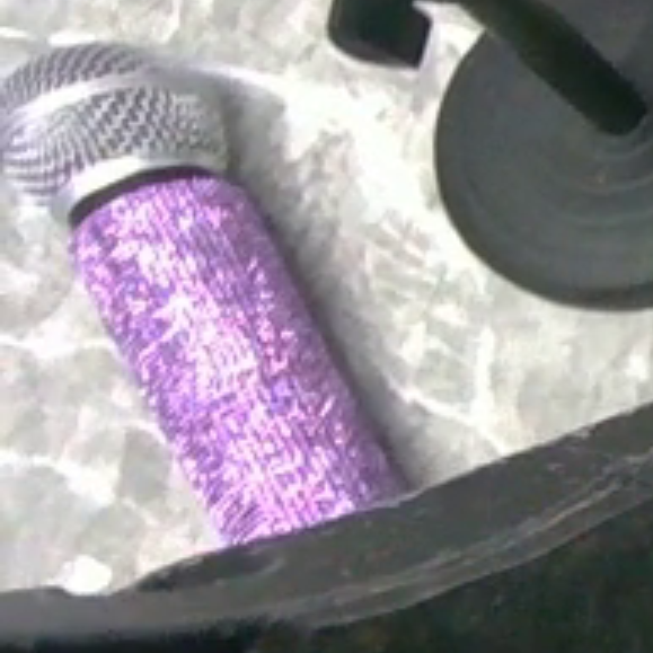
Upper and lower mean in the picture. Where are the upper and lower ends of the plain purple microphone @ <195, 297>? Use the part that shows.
<78, 43> and <305, 537>
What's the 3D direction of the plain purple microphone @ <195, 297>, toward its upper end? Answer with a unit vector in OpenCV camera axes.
x=-0.34, y=-0.84, z=0.42
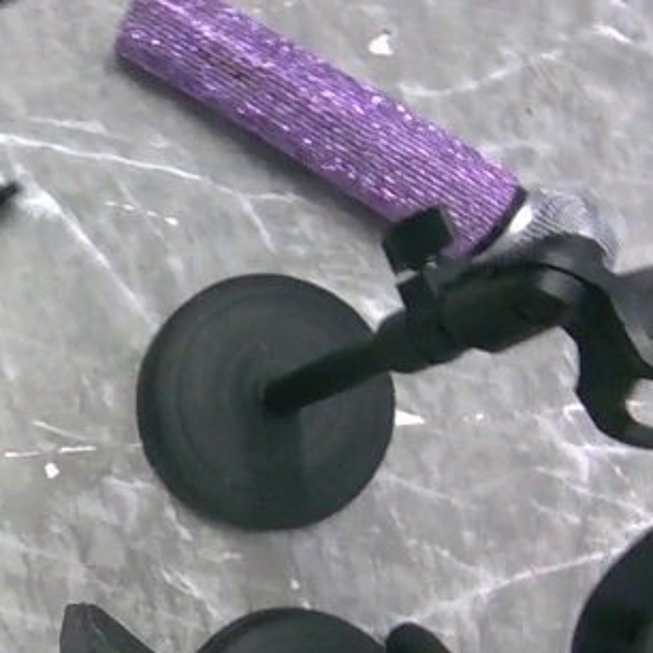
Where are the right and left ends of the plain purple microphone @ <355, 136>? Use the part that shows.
<609, 264> and <123, 21>
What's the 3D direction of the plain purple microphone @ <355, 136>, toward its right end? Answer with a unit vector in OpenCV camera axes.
x=0.85, y=0.49, z=0.20
